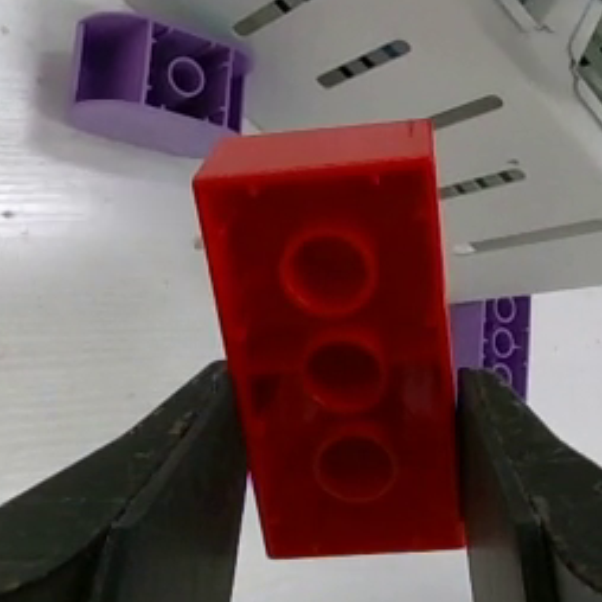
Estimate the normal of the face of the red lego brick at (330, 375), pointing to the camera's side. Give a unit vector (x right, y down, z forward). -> x=-0.14, y=0.48, z=-0.87
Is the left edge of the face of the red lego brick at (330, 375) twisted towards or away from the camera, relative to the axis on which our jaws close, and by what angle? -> away from the camera by 3°
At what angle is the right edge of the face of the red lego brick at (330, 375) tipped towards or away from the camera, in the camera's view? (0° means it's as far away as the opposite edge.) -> towards the camera by 8°
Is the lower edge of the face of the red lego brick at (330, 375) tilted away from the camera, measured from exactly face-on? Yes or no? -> yes
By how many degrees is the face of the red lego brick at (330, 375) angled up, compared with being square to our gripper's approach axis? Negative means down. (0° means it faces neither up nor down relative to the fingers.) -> 23
